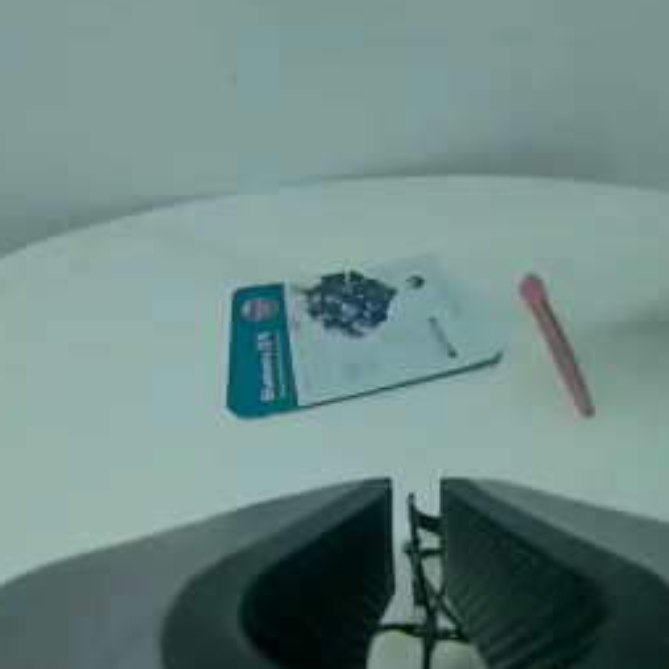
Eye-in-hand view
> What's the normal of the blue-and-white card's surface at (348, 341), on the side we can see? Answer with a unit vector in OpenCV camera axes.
[-0.10, -0.74, -0.67]
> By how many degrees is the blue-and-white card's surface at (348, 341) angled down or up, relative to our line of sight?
up by 47°
